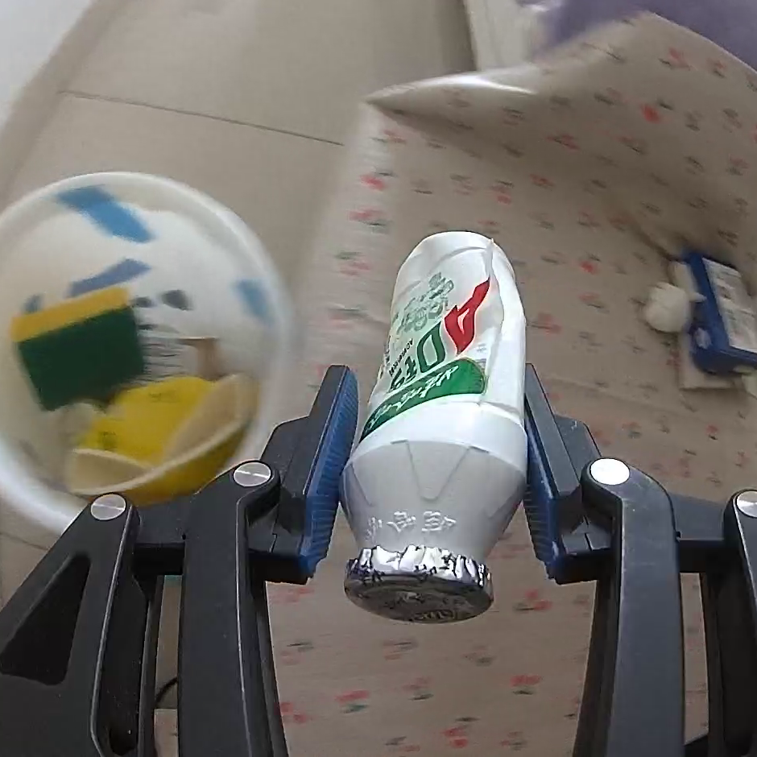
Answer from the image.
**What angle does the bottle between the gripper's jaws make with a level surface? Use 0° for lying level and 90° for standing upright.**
14 degrees.

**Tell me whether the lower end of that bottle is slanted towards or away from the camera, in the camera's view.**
Towards.

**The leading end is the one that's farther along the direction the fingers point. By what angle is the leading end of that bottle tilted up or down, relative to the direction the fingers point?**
Up by 22 degrees.

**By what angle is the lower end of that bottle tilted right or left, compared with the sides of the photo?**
Left by 10 degrees.

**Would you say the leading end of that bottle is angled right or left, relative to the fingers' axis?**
Right.

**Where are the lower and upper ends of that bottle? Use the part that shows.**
x=405, y=621 and x=476, y=233

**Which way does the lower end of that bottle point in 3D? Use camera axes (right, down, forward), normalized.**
x=-0.24, y=0.78, z=-0.58

